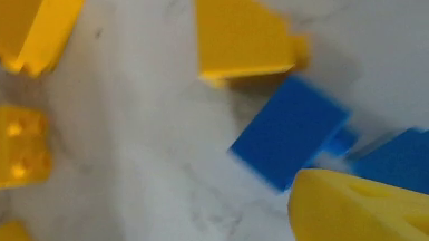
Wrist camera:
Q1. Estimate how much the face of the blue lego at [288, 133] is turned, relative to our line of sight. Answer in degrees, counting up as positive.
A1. 3

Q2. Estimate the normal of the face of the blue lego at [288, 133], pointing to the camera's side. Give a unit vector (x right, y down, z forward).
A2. x=-0.16, y=-0.07, z=-0.99

